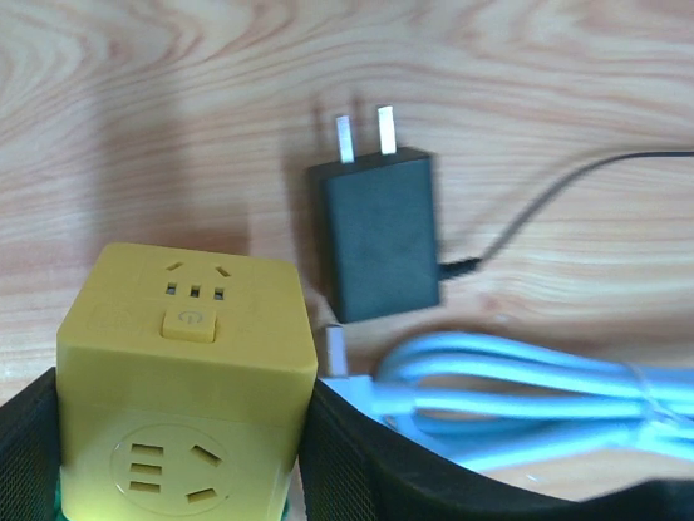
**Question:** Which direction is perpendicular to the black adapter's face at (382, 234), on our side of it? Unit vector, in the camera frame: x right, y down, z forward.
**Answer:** x=0.23, y=0.29, z=-0.93

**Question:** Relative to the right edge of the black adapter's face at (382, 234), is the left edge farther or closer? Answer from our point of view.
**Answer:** closer

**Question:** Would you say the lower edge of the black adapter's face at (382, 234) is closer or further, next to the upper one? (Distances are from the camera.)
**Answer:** further

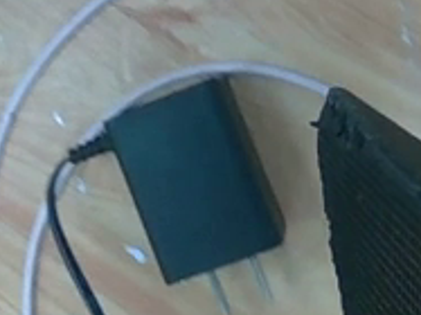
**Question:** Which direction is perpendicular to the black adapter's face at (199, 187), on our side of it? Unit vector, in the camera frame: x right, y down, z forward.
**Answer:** x=-0.10, y=0.14, z=-0.99

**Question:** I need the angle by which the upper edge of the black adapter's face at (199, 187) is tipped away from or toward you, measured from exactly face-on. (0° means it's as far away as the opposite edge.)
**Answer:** toward me by 10 degrees

